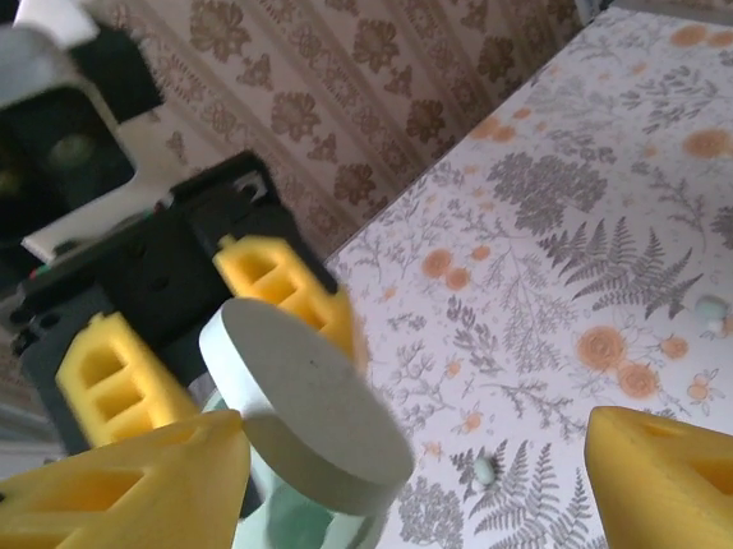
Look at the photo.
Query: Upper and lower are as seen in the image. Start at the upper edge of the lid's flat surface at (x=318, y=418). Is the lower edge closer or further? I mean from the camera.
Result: closer
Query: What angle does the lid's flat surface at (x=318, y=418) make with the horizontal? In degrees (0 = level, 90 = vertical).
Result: 80°
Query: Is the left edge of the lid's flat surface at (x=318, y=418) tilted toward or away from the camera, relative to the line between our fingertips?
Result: toward the camera
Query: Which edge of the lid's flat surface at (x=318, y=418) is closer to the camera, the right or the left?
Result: the left edge
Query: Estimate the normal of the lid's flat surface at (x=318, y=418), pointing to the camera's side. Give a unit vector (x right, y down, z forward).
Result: x=0.65, y=-0.72, z=-0.25
